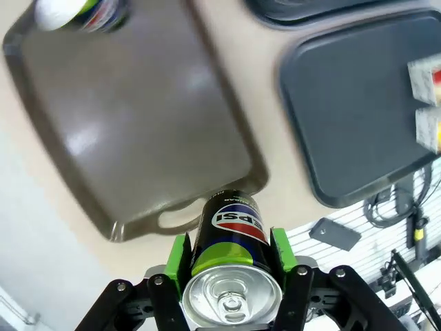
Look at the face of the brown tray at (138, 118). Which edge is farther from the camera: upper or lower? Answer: Lower.
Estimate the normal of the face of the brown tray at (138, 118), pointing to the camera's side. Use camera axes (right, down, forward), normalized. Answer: (-0.01, 0.42, -0.91)
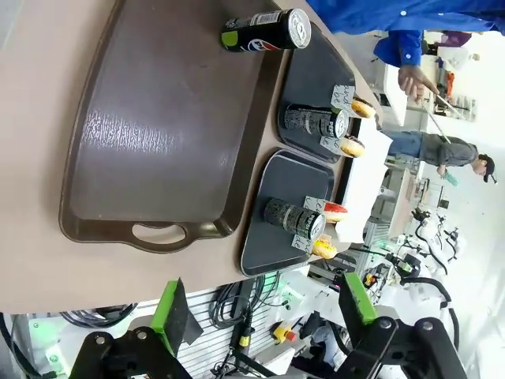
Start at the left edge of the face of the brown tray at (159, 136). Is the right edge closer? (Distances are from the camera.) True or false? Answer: False.
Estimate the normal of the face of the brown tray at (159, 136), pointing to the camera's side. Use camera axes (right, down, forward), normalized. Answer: (0.75, 0.24, -0.61)
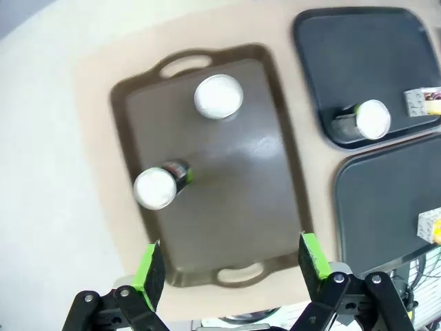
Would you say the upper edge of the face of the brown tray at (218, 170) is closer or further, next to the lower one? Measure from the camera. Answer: Closer.
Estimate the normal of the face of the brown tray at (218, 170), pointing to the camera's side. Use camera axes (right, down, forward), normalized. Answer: (-0.06, 0.13, -0.99)
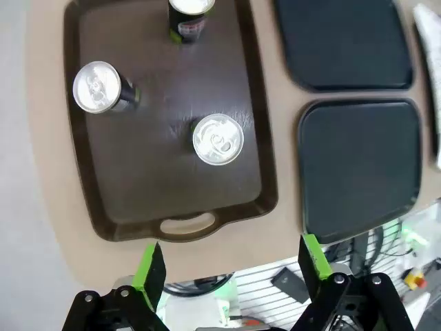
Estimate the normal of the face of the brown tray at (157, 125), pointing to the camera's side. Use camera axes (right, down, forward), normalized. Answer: (0.17, 0.16, -0.97)
